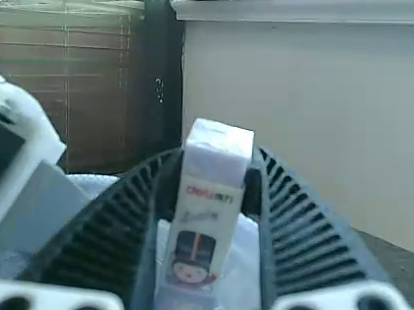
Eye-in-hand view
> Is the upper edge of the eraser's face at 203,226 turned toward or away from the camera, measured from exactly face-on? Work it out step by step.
Normal (right, down, forward): [-0.10, 0.40, -0.91]
Result: toward the camera
